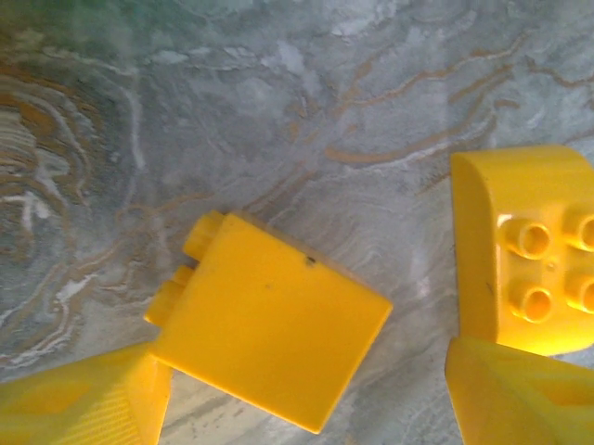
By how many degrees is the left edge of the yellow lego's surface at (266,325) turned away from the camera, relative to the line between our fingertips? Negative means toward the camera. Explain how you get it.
Normal (right, down, forward): (0.03, 0.01, -1.00)
Line between the fingertips: (1.00, 0.00, -0.03)
Result: -3
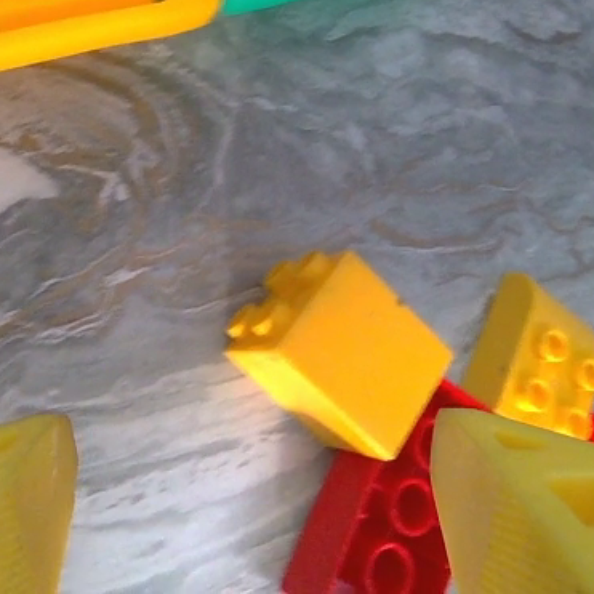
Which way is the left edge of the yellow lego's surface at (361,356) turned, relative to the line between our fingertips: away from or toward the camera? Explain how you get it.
Normal (right, down, forward): (0.45, -0.09, -0.89)
Line between the fingertips: (1.00, -0.01, 0.07)
Result: Toward
